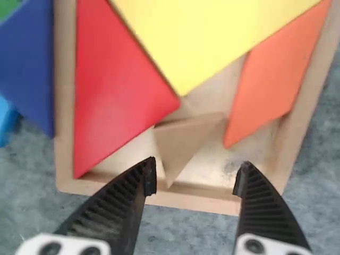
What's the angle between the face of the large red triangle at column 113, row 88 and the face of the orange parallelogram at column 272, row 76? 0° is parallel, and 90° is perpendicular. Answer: 1°
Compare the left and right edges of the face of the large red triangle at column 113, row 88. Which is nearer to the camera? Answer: the right edge
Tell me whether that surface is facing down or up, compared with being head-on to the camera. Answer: down
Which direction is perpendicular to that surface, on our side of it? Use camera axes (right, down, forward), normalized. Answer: [-0.09, 0.35, -0.93]
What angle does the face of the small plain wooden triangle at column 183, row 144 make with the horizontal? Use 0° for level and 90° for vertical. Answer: 2°
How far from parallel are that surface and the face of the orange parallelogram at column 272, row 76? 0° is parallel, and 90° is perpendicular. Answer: 4°
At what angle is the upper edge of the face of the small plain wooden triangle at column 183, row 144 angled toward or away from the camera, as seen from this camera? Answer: toward the camera by 24°
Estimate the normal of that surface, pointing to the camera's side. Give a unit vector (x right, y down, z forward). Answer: [-0.04, 0.34, -0.94]
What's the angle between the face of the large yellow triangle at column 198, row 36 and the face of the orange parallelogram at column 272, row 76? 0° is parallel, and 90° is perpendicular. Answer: 1°
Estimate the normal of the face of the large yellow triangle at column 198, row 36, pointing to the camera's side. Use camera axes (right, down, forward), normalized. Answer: [-0.10, 0.35, -0.93]
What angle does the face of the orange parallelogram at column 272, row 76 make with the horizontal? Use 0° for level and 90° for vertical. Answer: 2°
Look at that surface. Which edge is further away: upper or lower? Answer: the lower edge
